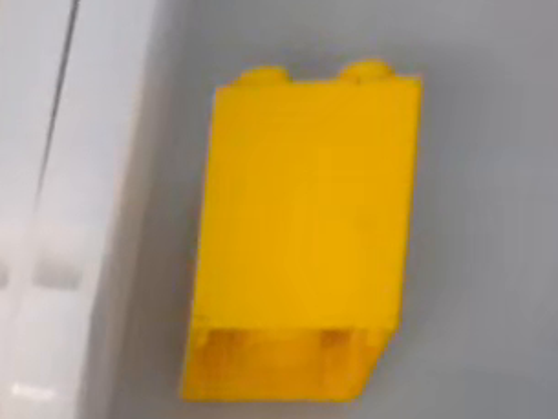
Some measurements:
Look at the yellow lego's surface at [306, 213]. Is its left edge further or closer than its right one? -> Closer.
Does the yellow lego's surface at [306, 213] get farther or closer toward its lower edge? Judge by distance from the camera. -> Closer.
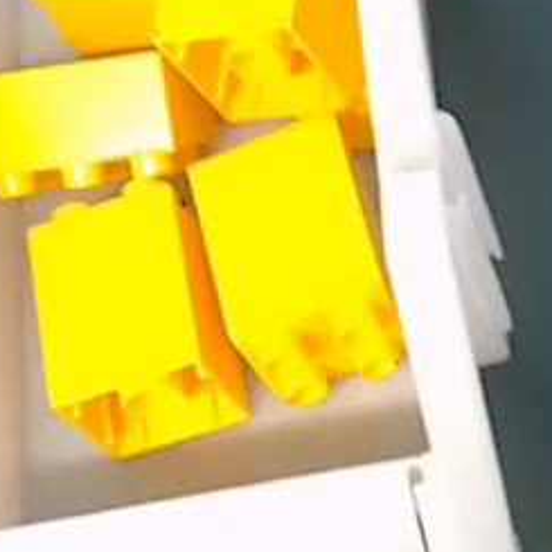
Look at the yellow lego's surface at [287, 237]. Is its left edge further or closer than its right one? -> Further.
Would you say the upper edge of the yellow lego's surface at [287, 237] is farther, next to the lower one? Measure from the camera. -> Yes.
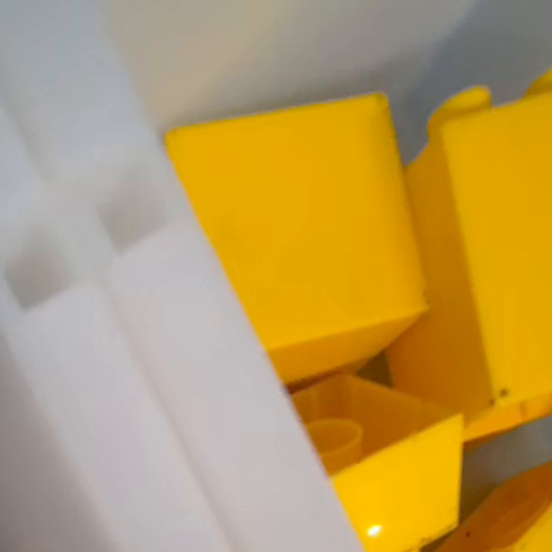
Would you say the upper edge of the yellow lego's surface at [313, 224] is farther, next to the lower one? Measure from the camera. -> Yes.
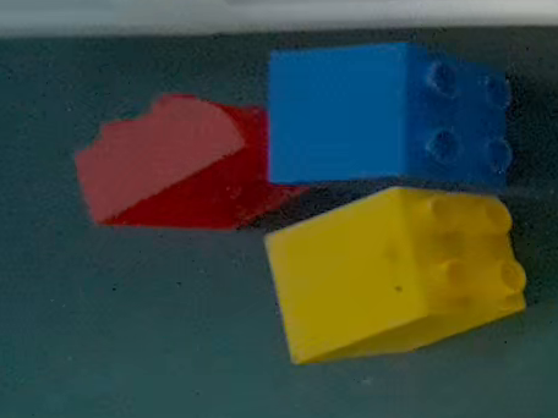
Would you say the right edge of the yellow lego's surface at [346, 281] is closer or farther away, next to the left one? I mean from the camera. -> Closer.
